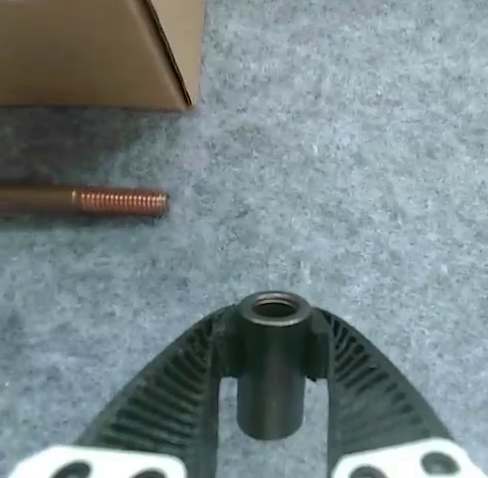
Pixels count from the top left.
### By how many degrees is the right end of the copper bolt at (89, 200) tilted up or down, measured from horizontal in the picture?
2 degrees down

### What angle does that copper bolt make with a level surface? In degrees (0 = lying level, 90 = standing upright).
3 degrees

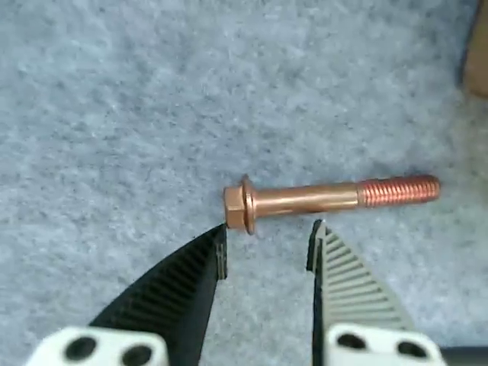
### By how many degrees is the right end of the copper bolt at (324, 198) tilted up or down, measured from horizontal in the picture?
6 degrees up

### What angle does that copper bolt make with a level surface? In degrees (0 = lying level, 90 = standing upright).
4 degrees

